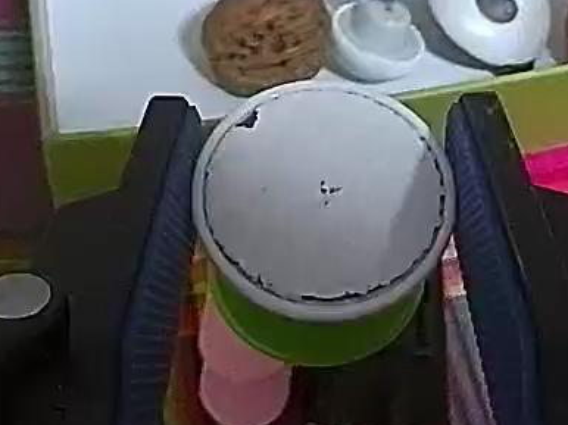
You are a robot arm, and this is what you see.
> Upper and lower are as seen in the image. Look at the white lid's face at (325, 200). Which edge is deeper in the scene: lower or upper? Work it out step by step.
Normal (right, down, forward): x=0.02, y=-0.32, z=-0.95
Result: upper
